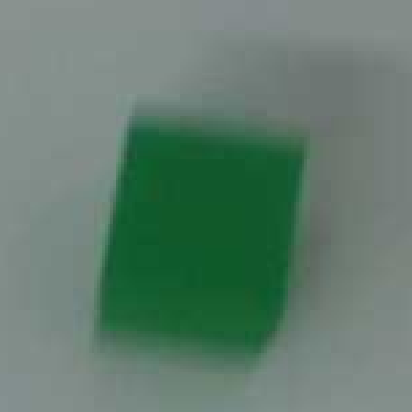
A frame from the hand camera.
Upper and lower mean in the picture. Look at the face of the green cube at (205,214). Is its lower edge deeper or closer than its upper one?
closer

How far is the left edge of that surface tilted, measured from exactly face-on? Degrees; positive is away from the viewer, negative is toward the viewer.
-8

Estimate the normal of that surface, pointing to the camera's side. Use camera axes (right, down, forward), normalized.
[0.13, -0.29, -0.95]

